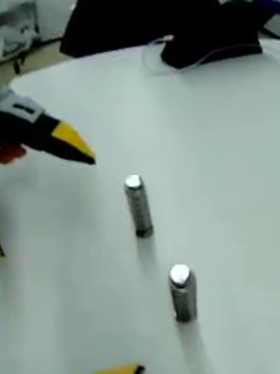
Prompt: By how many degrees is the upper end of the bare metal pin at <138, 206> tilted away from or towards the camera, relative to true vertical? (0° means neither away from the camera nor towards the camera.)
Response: away by 1 degree

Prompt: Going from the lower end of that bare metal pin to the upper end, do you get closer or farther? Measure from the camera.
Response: closer

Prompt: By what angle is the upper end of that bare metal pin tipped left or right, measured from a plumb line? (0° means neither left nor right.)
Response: left by 1 degree

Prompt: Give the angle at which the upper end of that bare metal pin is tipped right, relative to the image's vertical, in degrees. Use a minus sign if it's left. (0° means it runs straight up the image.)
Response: -13

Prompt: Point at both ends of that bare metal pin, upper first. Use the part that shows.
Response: <131, 175> and <146, 236>

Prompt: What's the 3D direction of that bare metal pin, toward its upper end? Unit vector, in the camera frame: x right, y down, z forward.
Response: x=-0.16, y=-0.73, z=-0.66

